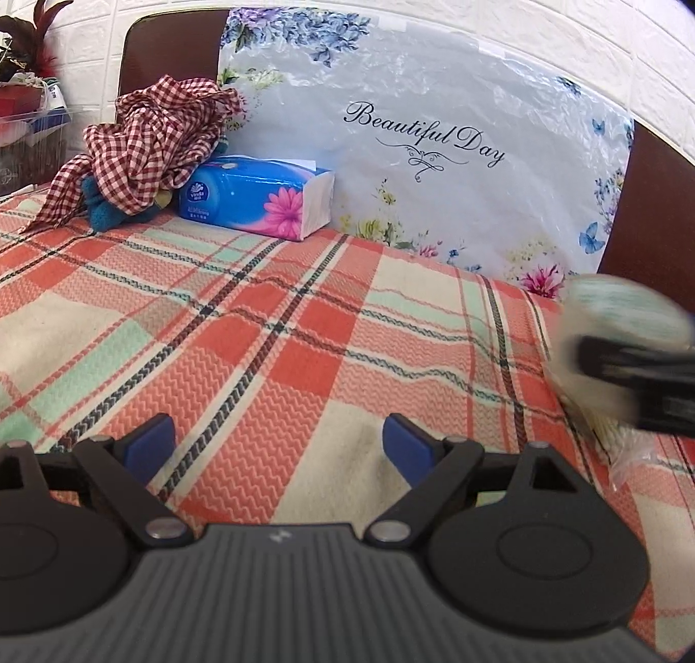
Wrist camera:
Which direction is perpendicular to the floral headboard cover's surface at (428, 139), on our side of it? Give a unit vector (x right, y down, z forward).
[-0.18, 0.46, -0.87]
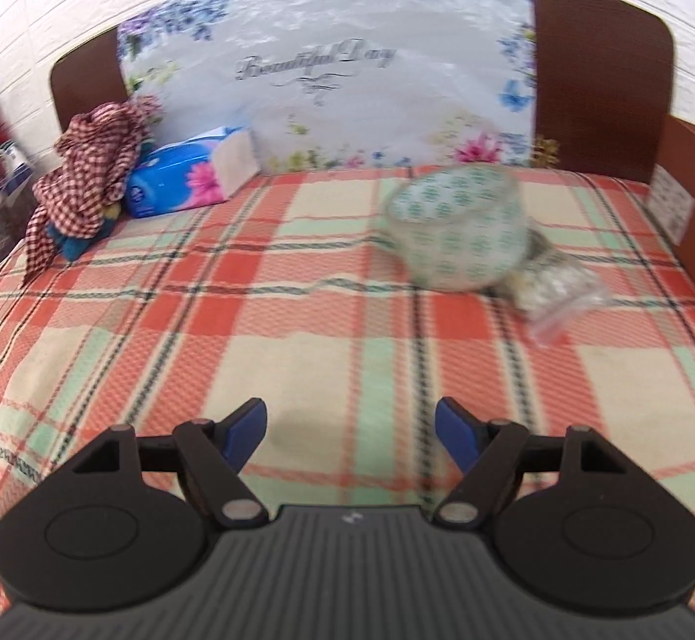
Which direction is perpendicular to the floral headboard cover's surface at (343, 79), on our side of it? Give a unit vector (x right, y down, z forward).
[-0.10, 0.67, -0.74]
